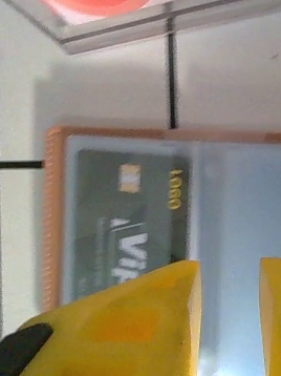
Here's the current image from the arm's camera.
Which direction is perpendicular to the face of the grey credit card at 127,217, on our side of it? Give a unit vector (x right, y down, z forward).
[-0.49, 0.11, -0.86]
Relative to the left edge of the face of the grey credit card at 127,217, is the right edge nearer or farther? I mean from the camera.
Nearer.
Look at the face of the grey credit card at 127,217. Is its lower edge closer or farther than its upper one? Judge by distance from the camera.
Farther.
